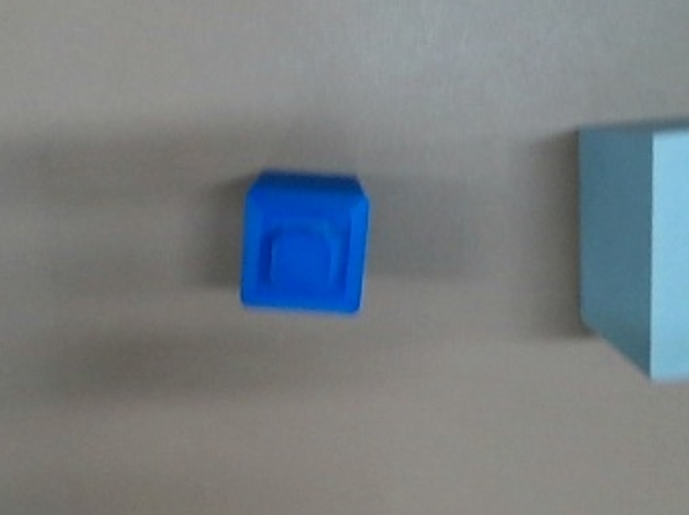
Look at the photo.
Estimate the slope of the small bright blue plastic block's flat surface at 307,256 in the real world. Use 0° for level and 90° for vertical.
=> 3°
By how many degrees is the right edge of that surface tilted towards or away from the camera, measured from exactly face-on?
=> 3° towards
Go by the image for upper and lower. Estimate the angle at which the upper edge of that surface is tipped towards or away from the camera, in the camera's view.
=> 7° towards
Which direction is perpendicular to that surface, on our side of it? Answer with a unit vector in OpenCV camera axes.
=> (-0.01, 0.12, -0.99)
